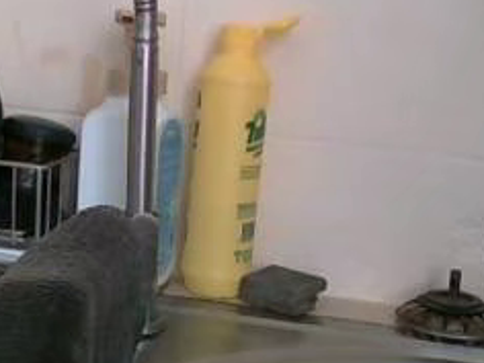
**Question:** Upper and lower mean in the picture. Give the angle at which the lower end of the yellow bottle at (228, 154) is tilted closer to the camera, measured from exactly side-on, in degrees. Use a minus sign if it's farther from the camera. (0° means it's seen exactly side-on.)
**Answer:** -5

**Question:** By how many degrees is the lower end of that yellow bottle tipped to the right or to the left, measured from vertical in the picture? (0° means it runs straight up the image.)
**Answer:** 5 degrees to the left

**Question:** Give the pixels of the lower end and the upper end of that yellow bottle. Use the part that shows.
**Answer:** (216, 297) and (240, 11)

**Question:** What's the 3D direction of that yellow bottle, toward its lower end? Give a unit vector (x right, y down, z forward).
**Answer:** [-0.08, 0.99, 0.11]

